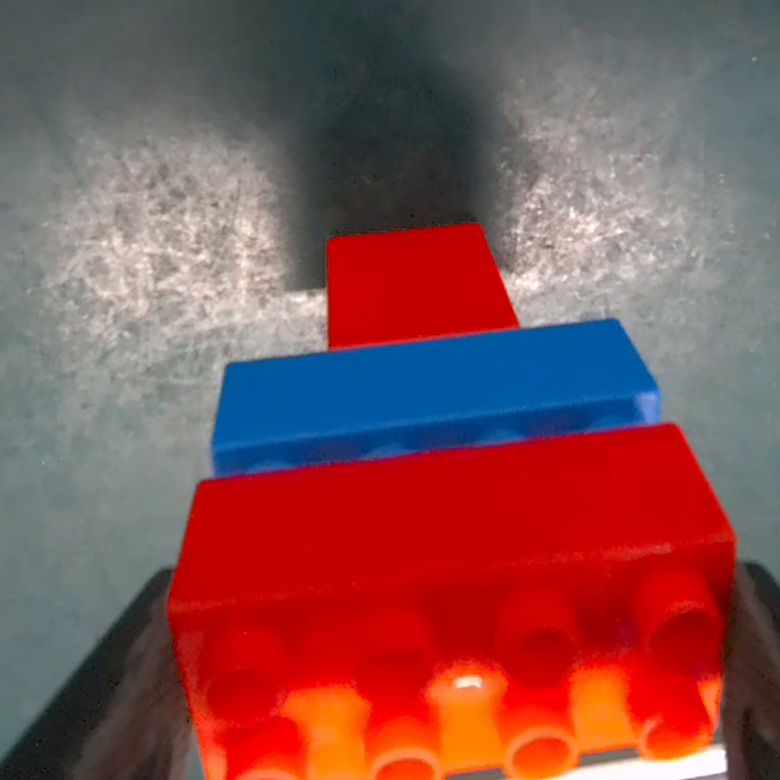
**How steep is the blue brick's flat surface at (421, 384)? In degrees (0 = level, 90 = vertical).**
83°

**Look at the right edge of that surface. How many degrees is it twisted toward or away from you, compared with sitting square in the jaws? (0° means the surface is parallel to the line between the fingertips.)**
0°

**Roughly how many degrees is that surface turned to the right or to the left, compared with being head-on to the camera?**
to the left by 2°

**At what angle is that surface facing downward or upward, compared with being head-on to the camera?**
upward by 48°

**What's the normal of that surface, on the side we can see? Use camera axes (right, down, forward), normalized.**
[-0.05, -0.73, -0.68]

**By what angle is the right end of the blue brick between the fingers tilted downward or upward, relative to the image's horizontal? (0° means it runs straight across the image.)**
upward by 7°

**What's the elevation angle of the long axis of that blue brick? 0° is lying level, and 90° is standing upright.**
2°

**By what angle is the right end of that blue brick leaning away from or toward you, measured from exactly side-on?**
away from me by 7°

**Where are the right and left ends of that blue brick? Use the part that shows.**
(655, 366) and (211, 424)

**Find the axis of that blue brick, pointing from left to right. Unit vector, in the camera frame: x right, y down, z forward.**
[0.99, -0.11, 0.05]

